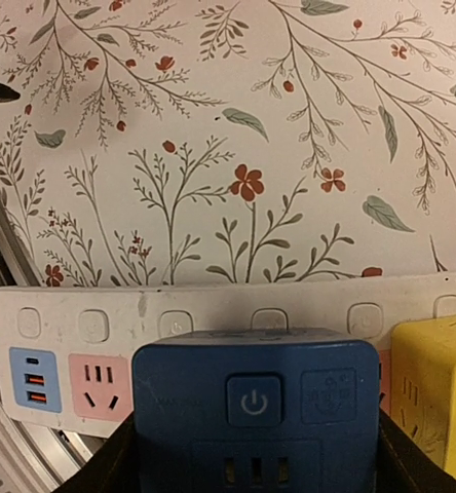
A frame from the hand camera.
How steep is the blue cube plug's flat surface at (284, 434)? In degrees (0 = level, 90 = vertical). 6 degrees
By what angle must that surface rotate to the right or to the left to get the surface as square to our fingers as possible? turn it 2 degrees right
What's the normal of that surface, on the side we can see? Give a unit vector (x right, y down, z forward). [-0.11, -0.20, -0.97]
